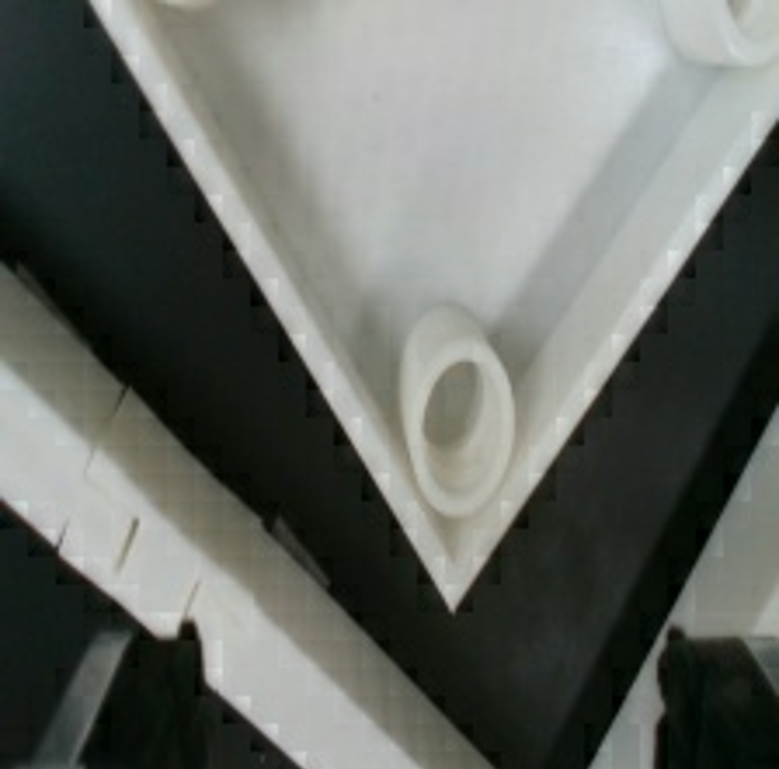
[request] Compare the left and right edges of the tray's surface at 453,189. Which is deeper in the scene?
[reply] right
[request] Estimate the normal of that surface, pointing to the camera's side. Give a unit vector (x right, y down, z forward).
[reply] [0.14, 0.30, -0.94]
